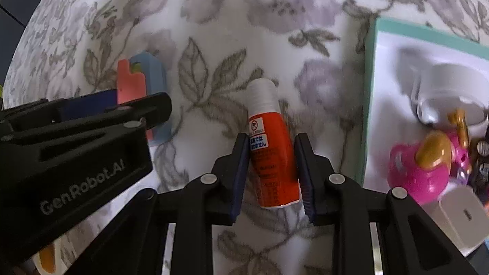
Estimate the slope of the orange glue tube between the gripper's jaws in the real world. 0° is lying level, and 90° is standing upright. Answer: 8°.
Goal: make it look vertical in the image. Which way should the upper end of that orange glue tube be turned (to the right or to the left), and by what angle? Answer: Turn it to the right by 11°.
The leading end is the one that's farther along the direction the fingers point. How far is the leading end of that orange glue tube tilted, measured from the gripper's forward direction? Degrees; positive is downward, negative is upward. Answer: -47
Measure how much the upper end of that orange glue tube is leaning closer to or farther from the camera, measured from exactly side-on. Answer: Farther from the camera by 14°.
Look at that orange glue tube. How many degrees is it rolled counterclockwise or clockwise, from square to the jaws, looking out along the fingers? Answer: Counterclockwise by 15°.
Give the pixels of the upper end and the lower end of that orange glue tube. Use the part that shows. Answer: (256, 79) and (282, 207)
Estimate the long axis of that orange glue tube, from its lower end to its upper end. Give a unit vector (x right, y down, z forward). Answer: [-0.15, -0.95, 0.26]
